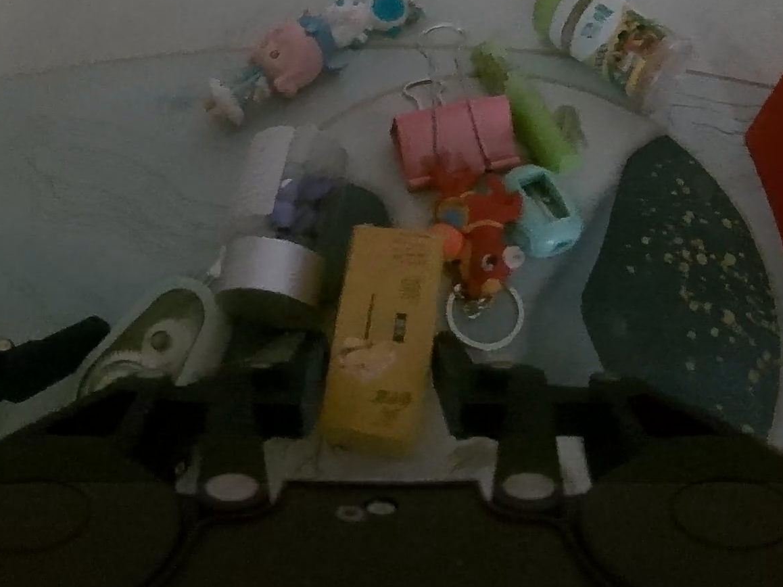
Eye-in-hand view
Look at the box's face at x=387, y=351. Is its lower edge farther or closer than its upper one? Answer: Closer
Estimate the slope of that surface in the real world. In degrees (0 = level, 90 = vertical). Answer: 2°
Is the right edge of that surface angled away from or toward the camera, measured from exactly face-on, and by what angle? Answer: Toward the camera by 1°
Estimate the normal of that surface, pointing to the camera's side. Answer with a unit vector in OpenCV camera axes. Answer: (-0.01, -0.41, -0.91)
